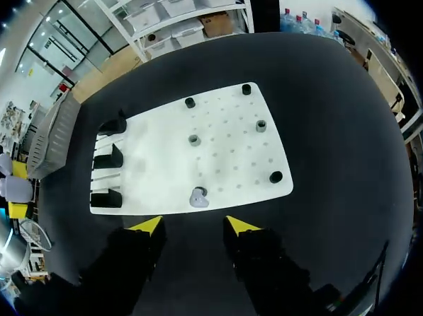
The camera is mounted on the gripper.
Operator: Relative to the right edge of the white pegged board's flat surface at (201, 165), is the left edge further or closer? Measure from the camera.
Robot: Further
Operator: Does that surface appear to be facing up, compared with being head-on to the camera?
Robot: Yes
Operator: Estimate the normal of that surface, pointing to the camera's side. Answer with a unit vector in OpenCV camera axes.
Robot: x=-0.19, y=-0.32, z=-0.93
